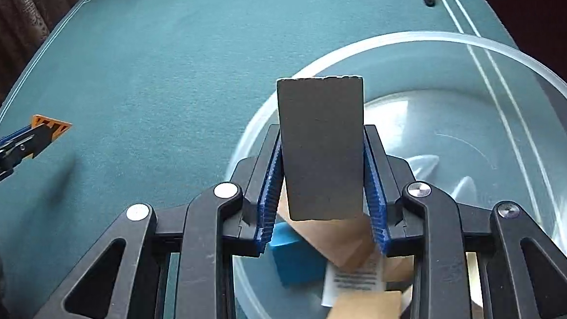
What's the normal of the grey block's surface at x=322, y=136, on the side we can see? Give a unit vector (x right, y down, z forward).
[-0.09, 0.28, -0.96]

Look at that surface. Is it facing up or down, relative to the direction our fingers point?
Up

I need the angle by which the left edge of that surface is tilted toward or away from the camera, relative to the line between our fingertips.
Toward the camera by 2°

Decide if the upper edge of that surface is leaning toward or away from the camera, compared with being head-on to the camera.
Toward the camera

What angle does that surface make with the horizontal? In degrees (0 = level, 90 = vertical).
45°

